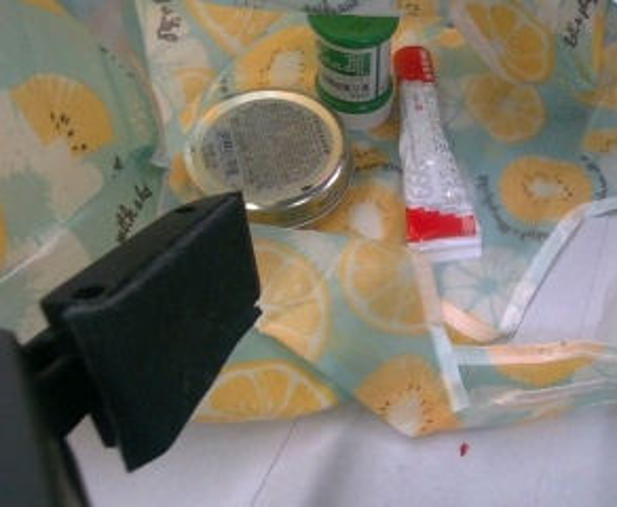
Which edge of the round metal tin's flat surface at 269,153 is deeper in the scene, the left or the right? The left edge.
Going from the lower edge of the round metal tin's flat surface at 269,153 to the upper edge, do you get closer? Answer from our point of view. No.
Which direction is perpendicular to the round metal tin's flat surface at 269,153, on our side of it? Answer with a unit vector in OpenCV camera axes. (-0.21, -0.45, -0.87)
